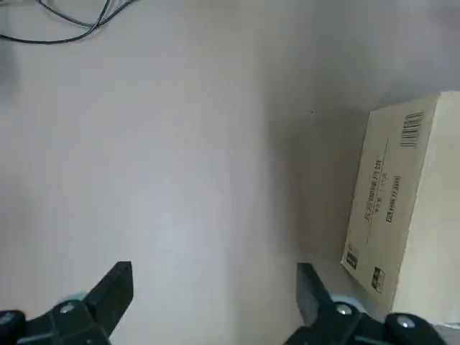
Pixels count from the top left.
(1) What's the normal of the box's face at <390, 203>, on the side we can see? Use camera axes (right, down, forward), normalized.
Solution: x=-0.98, y=-0.17, z=0.01
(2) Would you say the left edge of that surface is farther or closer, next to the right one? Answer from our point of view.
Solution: farther
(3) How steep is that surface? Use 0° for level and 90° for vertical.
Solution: 89 degrees
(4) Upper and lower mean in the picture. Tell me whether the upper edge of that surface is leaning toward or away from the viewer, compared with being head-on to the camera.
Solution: away from the viewer
